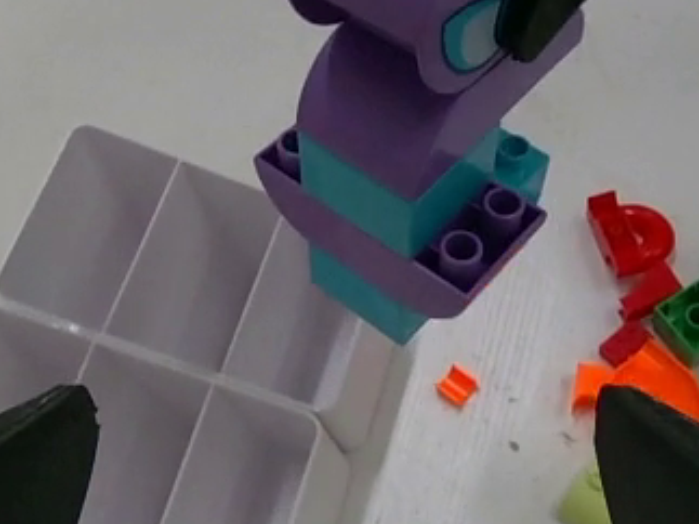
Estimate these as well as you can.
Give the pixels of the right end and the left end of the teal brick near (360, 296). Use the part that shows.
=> (415, 336) and (305, 257)
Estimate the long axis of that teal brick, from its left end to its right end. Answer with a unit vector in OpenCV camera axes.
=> x=0.79, y=0.56, z=-0.27
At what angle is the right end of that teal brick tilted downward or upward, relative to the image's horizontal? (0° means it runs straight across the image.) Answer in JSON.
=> {"direction": "down", "degrees": 36}
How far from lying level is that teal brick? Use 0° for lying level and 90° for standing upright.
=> 11 degrees.
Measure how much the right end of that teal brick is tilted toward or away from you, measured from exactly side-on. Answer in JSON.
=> {"direction": "toward", "degrees": 14}
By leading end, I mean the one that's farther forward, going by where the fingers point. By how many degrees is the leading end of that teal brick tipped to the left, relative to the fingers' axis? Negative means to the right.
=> 53
